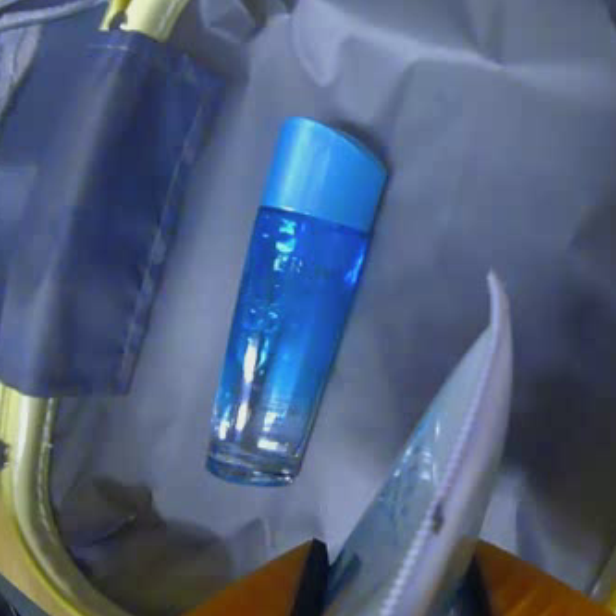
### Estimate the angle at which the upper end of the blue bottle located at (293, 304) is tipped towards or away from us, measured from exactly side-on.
Towards us by 5 degrees.

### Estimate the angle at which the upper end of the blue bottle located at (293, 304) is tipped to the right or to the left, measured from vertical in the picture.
To the right by 13 degrees.

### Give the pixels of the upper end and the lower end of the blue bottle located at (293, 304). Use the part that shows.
(338, 125) and (254, 485)

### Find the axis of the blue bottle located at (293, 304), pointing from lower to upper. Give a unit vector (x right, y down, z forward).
x=0.20, y=-0.98, z=-0.08

